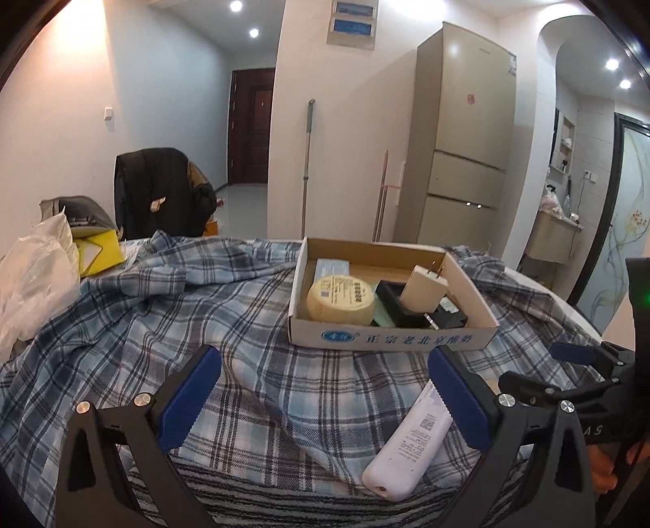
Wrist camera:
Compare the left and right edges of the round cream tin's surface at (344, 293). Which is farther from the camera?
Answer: Right
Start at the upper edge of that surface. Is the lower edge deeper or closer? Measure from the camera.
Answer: Closer
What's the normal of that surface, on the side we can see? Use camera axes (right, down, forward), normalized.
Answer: x=0.10, y=-0.86, z=-0.49
